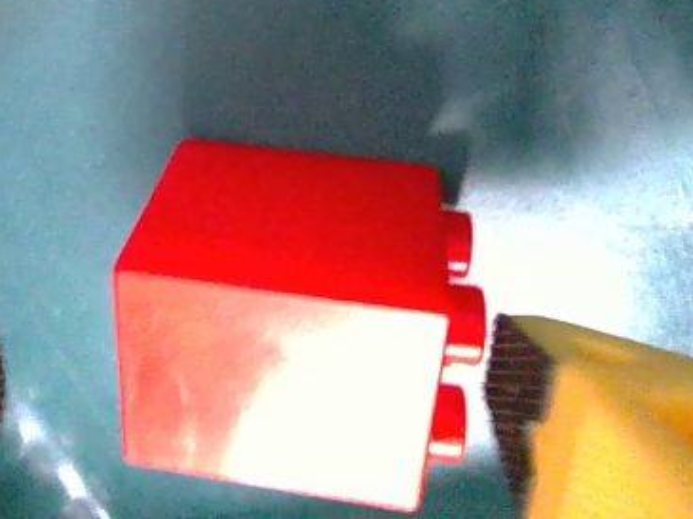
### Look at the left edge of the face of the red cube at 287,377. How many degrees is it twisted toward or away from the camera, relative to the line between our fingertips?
11° away.

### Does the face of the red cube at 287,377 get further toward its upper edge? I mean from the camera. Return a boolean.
False

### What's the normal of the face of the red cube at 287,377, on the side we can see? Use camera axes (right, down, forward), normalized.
[-0.07, 0.57, -0.82]

